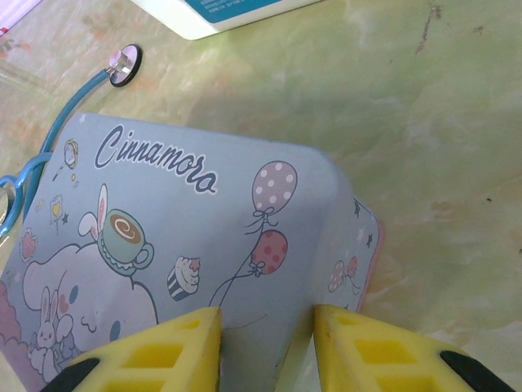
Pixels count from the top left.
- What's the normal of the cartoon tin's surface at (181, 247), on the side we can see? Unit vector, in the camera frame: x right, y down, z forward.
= [-0.53, -0.24, -0.81]
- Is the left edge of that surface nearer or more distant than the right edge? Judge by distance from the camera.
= More distant
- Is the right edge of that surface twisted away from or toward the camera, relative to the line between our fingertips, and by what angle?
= Toward by 30°
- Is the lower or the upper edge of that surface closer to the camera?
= Lower
